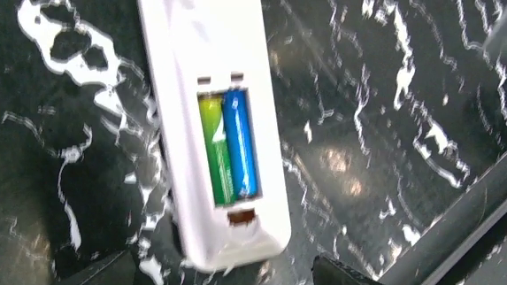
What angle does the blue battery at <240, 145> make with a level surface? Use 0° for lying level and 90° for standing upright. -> 2 degrees
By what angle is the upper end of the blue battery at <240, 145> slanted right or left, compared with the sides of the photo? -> Left by 9 degrees
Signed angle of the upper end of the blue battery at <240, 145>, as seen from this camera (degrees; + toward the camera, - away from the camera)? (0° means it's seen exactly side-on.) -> -3
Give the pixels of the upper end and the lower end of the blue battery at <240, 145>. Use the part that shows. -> <231, 90> and <248, 197>
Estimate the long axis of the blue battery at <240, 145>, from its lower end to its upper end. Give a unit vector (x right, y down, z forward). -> [-0.16, -0.99, 0.05]
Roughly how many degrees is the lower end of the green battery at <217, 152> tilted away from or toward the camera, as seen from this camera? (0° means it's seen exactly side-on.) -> Toward by 3 degrees
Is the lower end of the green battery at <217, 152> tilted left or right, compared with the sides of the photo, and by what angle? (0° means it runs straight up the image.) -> Right by 9 degrees
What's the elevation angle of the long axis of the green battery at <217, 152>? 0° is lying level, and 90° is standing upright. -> 3 degrees
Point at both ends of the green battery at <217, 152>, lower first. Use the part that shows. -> <226, 205> and <208, 96>
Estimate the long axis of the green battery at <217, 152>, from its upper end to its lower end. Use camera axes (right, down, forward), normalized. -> [0.16, 0.98, -0.06]
